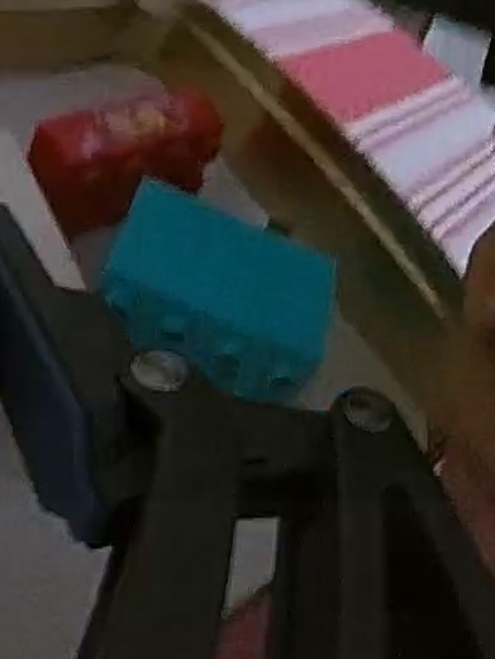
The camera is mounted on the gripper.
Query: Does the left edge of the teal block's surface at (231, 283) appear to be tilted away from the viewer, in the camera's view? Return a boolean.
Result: false
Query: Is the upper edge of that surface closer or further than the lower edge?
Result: further
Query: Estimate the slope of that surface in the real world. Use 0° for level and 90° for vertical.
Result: 2°
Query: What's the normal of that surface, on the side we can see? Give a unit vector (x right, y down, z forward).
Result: (0.45, -0.57, -0.69)
